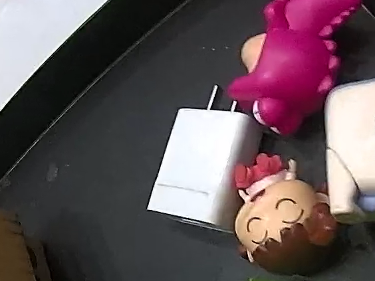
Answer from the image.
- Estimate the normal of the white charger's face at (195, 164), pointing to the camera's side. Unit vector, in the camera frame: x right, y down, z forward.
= [-0.55, -0.38, -0.75]
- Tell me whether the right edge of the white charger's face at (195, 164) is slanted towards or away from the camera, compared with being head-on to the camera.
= Towards
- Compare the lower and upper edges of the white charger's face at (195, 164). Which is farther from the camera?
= Upper
